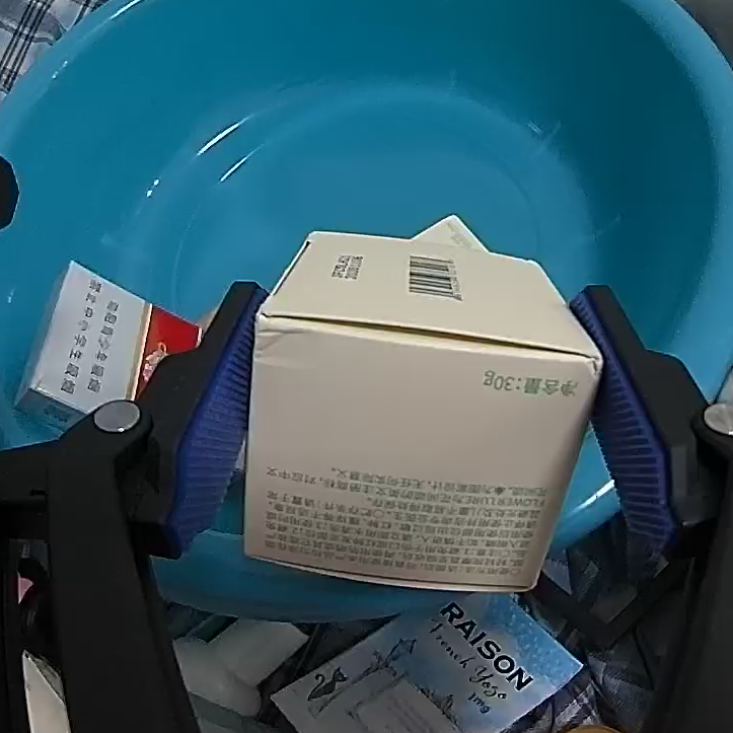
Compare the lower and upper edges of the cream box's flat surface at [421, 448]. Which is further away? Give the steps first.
Normal (right, down, forward): (-0.07, 0.38, -0.92)
Result: Lower
